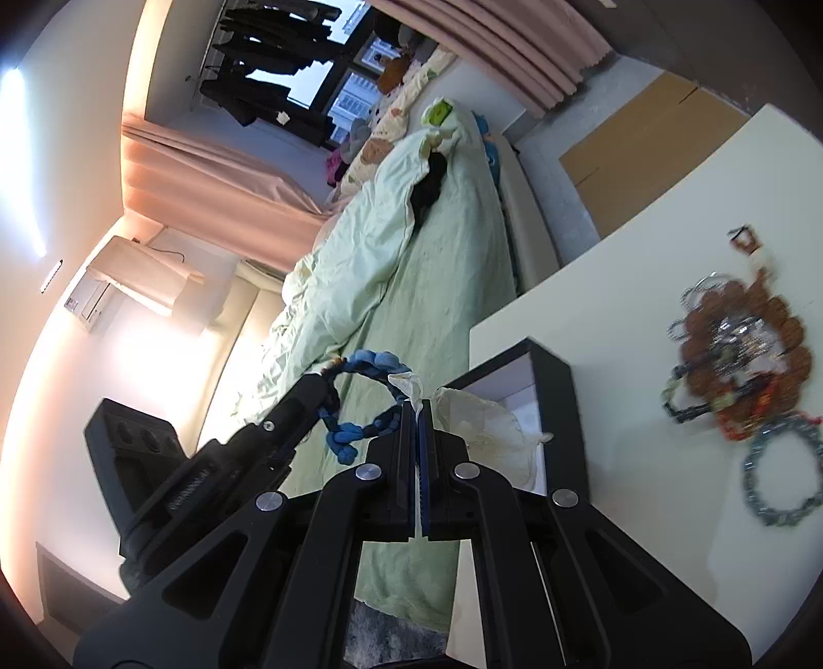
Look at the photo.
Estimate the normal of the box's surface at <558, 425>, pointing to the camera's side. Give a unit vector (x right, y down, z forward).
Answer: [0.57, -0.46, -0.68]
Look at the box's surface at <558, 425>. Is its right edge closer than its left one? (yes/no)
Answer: No
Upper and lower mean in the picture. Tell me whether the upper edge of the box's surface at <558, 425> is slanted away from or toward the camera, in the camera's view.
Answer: Away from the camera
